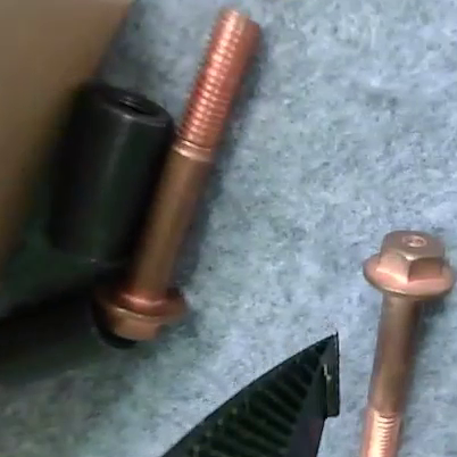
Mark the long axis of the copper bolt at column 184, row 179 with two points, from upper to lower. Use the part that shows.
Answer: column 241, row 14 and column 128, row 338
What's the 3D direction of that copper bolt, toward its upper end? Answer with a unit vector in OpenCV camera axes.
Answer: [0.34, -0.85, -0.40]
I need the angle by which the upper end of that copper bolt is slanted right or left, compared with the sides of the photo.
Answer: right by 19 degrees
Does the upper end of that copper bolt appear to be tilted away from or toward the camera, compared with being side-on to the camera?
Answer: toward
